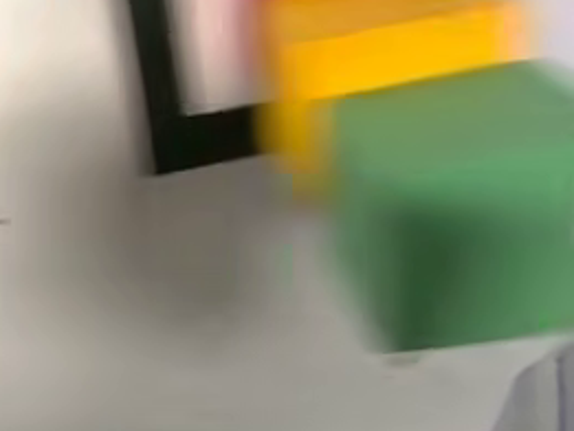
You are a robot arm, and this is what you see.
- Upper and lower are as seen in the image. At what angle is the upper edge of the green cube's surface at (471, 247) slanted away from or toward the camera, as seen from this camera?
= Toward the camera by 27 deg
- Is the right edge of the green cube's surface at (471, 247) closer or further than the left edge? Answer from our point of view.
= Further
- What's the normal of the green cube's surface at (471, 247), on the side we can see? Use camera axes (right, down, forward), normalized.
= x=0.18, y=0.39, z=-0.90
